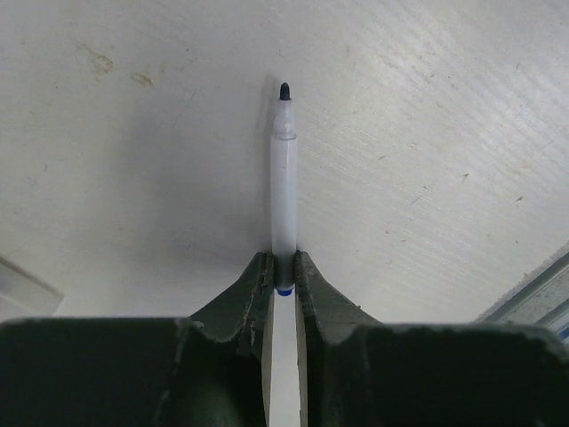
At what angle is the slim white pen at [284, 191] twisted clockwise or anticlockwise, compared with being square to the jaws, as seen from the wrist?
0 deg

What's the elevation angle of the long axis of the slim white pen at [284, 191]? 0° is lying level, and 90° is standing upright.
1 deg

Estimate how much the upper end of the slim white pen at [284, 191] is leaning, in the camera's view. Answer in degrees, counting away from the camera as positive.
-30

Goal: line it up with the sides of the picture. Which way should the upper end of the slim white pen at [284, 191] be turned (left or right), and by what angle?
0 deg

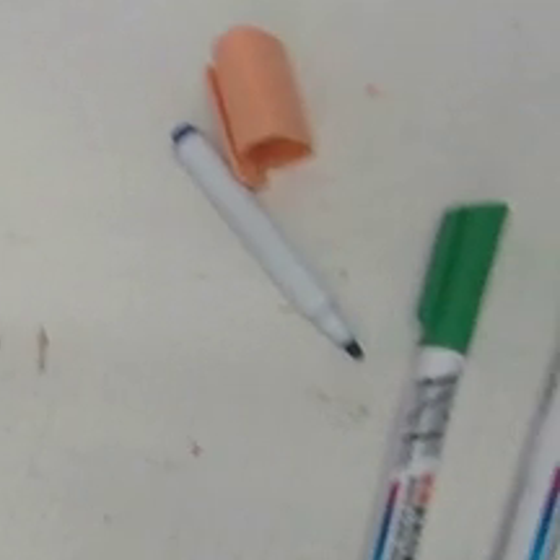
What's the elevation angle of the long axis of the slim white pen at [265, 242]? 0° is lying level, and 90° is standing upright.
0 deg

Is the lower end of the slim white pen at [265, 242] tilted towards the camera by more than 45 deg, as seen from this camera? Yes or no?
no

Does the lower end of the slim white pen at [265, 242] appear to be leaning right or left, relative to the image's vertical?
right

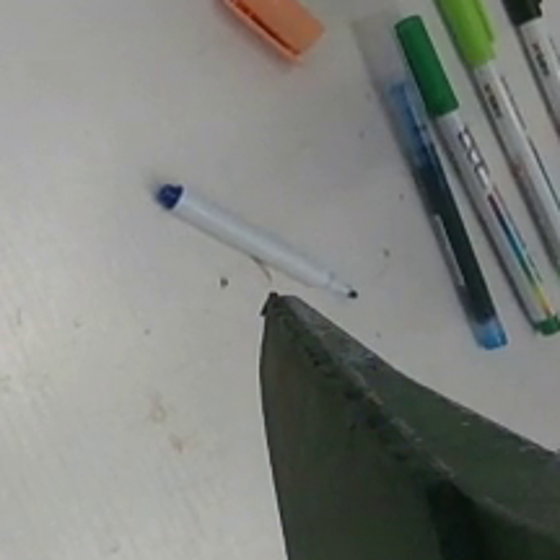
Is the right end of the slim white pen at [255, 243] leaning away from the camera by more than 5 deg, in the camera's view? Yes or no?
yes

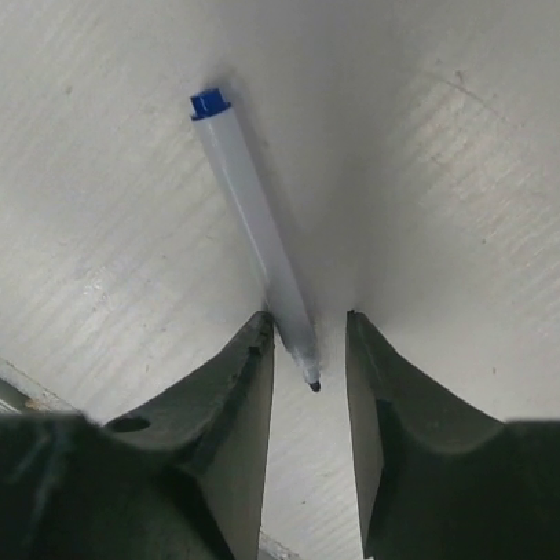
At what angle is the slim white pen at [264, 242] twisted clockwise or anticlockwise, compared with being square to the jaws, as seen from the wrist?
anticlockwise by 19 deg

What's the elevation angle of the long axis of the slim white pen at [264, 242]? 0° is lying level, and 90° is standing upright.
0 deg

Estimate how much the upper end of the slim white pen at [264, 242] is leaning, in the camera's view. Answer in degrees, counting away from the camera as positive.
-23

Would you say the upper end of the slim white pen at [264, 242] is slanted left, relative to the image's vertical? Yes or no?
yes

